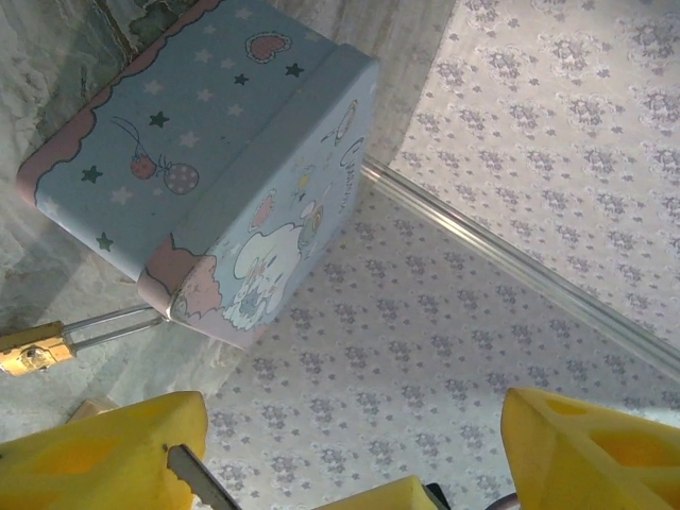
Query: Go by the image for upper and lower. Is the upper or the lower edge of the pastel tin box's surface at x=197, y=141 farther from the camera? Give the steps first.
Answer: Normal (right, down, forward): x=0.02, y=-0.31, z=-0.95
Result: Upper.
